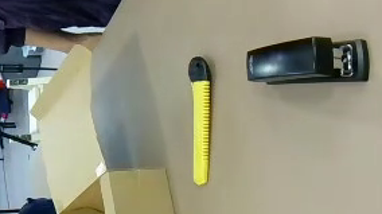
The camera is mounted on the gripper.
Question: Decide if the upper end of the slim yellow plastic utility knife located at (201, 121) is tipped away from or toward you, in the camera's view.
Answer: toward

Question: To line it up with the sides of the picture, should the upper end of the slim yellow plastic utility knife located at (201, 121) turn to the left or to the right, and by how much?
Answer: turn it right by 1°

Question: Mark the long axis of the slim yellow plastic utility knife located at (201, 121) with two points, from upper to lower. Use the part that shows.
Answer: (200, 57) and (201, 185)

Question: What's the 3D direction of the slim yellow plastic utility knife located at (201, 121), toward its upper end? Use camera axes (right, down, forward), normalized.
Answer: x=-0.01, y=-0.99, z=-0.12

